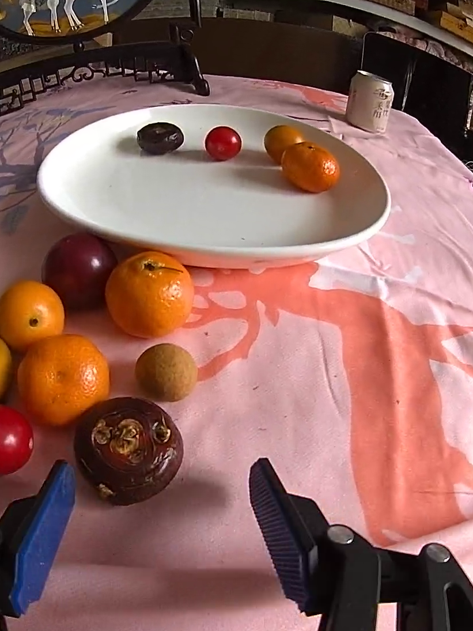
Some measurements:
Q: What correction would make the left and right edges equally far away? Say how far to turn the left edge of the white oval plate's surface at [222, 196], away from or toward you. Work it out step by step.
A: Normal (right, down, forward): (0.11, -0.64, -0.76)
Result: Turn it 6 deg away from me
